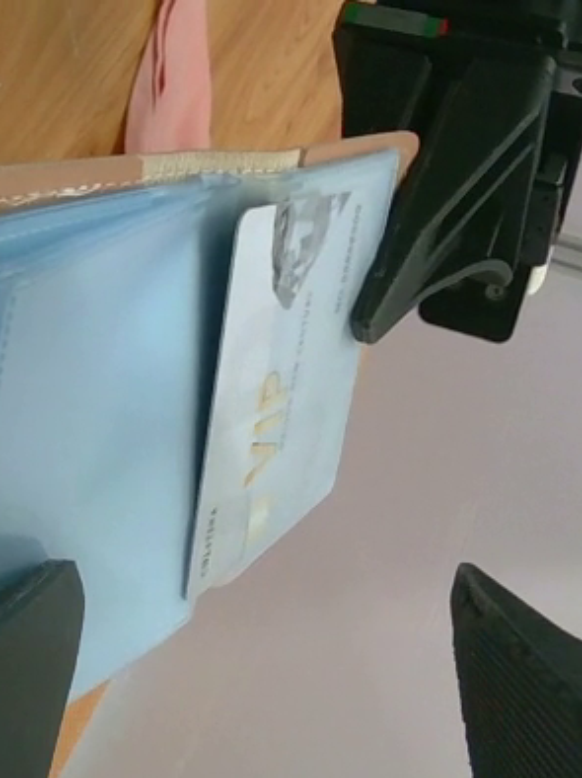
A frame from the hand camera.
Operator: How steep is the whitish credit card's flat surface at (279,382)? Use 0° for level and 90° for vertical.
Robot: 9°
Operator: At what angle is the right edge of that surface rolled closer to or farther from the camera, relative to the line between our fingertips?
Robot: 59° farther from the camera
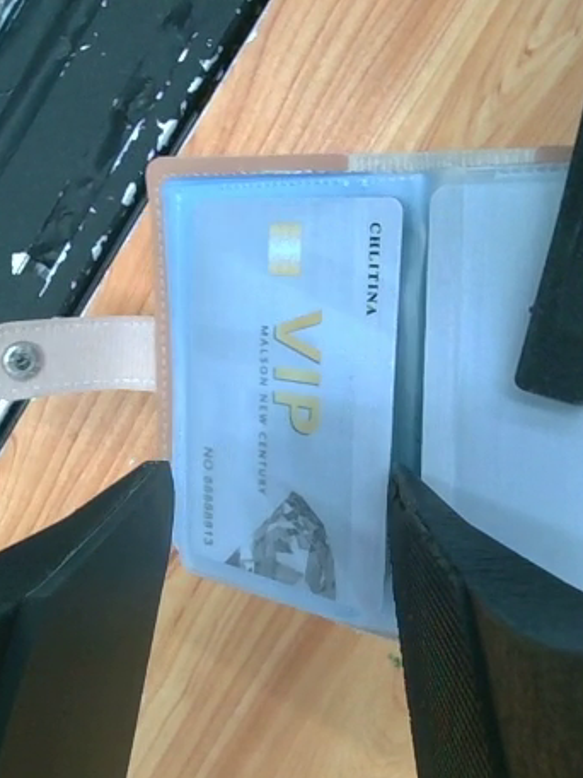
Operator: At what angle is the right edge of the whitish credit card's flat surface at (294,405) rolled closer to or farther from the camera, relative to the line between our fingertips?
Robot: 34° closer to the camera
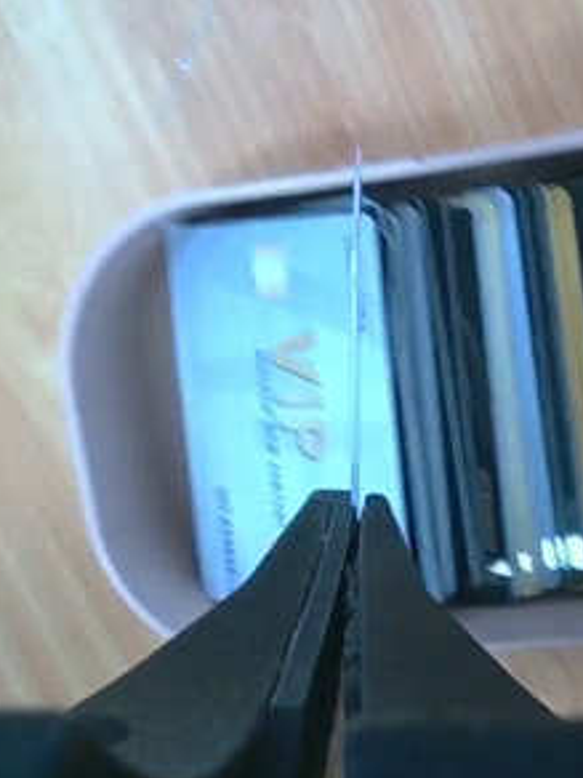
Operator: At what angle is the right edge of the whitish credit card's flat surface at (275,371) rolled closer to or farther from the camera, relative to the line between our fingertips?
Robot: 29° closer to the camera
